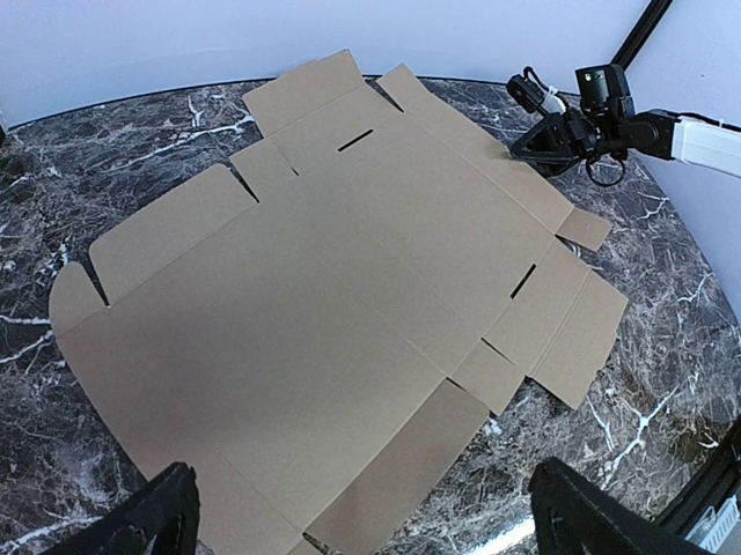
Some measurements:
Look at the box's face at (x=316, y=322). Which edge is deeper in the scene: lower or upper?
Upper

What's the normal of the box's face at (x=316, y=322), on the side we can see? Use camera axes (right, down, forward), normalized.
[0.23, -0.49, -0.84]

